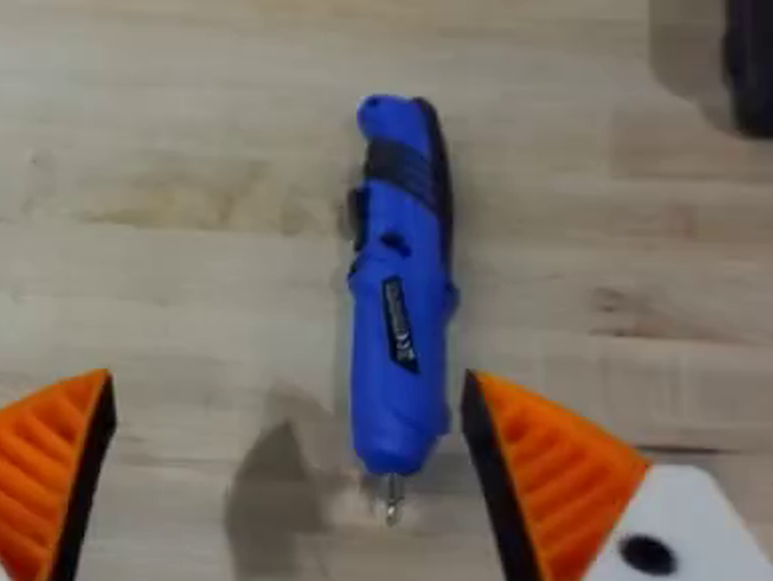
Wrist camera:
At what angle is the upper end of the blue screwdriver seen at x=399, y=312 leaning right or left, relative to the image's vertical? 3° right
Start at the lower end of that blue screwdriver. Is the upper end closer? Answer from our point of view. no
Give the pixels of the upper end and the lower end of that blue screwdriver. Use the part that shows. x=410, y=94 and x=388, y=523
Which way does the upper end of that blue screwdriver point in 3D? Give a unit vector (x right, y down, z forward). [0.05, -0.94, 0.33]
